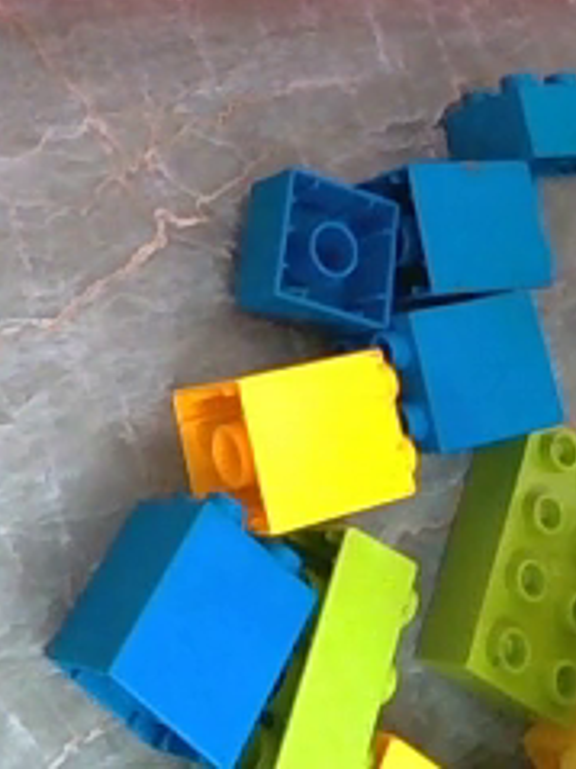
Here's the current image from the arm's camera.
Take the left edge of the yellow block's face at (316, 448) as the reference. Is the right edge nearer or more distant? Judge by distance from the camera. more distant
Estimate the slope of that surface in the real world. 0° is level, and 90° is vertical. 3°
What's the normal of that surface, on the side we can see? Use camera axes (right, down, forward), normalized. (0.50, -0.11, -0.86)
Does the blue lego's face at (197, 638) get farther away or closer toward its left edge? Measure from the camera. closer
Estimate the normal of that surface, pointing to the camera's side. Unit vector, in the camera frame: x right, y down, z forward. (0.52, -0.10, -0.85)
